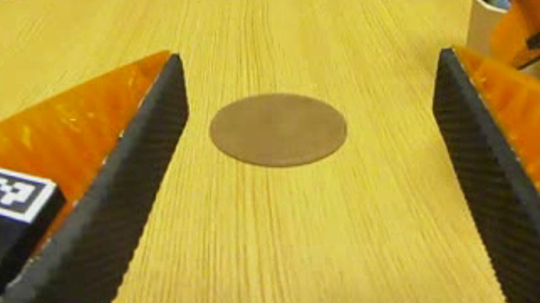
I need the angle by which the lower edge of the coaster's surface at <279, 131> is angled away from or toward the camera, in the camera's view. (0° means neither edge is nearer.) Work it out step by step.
Normal (right, down, forward): x=-0.01, y=-0.72, z=-0.70
Result: toward by 48°
